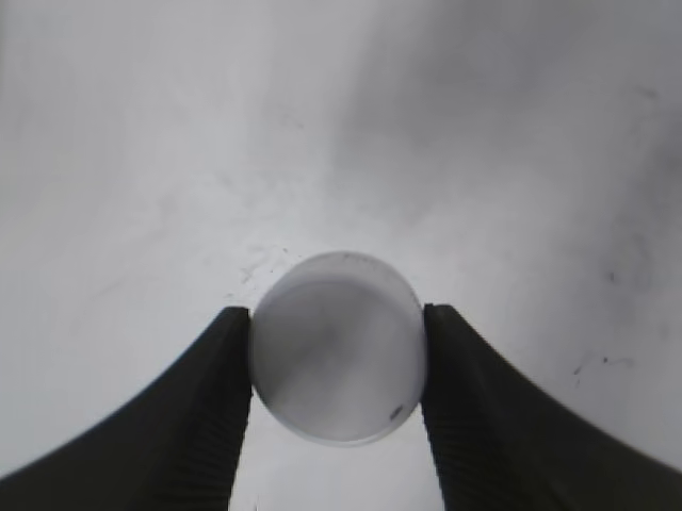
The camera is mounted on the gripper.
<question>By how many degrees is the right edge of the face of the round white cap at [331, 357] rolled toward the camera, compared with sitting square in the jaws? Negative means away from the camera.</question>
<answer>9</answer>
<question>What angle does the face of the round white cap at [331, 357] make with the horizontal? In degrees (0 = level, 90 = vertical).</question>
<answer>13 degrees.</answer>
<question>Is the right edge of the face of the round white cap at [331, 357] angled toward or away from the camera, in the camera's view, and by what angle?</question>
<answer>9 degrees toward.</answer>
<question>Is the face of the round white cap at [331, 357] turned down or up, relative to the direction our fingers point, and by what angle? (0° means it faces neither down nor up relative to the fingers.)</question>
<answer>20 degrees up.</answer>
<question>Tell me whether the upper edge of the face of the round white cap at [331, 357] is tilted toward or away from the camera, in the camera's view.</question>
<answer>Toward.</answer>
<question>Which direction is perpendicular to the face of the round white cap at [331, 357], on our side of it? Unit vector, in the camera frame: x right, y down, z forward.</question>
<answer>(-0.14, 0.11, -0.98)</answer>
